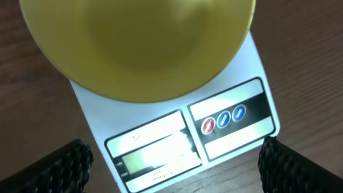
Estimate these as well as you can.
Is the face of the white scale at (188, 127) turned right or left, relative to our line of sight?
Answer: Right
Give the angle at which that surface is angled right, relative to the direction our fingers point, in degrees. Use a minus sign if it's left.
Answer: 8
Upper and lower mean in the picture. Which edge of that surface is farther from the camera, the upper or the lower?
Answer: Lower
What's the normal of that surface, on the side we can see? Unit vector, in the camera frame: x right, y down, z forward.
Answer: [0.11, 0.20, -0.97]
